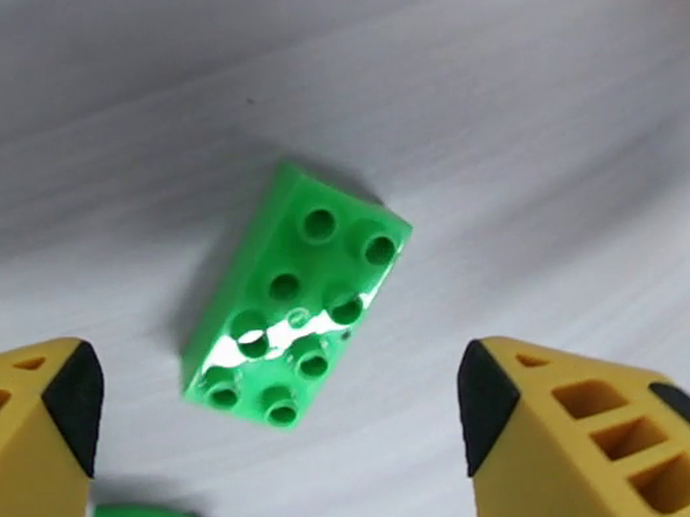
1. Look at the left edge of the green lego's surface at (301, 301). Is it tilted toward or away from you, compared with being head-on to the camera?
toward
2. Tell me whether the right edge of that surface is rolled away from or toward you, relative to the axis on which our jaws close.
away
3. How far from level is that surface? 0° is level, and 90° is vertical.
1°
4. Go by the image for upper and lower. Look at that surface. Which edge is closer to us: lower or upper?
upper
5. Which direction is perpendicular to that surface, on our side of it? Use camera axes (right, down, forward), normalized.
x=0.32, y=0.33, z=-0.89
